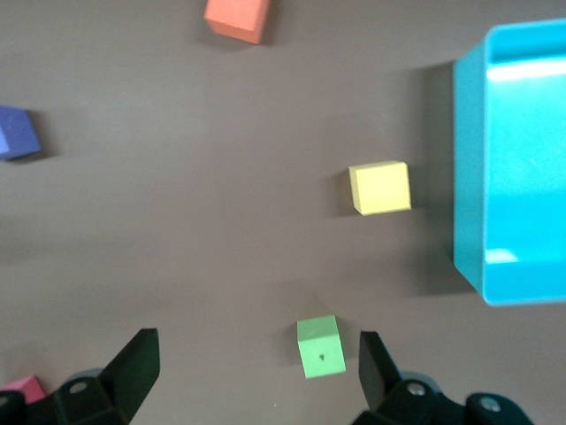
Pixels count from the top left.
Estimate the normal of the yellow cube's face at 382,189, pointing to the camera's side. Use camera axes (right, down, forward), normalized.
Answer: x=-0.06, y=0.21, z=-0.98
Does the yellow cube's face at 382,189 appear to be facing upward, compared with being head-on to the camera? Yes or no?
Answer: no
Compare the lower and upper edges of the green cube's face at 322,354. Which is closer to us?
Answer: upper
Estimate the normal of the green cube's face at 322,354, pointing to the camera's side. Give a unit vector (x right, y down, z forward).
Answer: x=-0.06, y=0.19, z=-0.98
